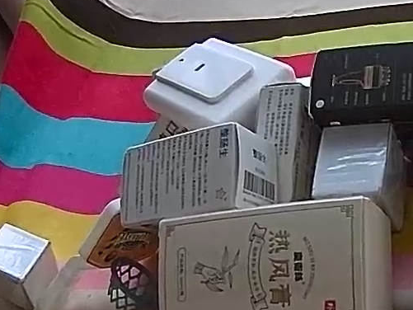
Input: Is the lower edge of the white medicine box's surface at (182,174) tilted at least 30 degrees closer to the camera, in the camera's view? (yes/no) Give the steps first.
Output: Normal (right, down, forward): x=-0.56, y=-0.25, z=-0.79
Result: no
